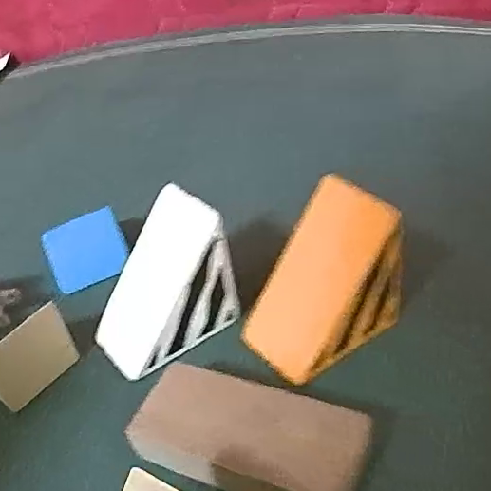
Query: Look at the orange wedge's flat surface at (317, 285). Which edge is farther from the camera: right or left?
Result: Left.
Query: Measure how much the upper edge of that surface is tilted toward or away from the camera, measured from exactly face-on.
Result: 13° away.
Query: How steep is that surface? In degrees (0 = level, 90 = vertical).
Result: 46°.
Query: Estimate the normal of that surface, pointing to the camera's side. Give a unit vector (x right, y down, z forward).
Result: x=-0.66, y=-0.22, z=-0.72
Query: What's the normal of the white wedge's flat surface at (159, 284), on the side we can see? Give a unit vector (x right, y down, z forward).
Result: x=-0.62, y=-0.22, z=-0.76
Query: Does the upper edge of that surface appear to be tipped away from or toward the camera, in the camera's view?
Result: Away.
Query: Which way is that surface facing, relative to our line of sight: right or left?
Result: Left.
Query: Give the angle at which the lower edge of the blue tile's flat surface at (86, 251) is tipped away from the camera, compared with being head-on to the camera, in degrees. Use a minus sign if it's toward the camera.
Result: -6
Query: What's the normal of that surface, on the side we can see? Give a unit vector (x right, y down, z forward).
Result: x=0.16, y=-0.12, z=-0.98
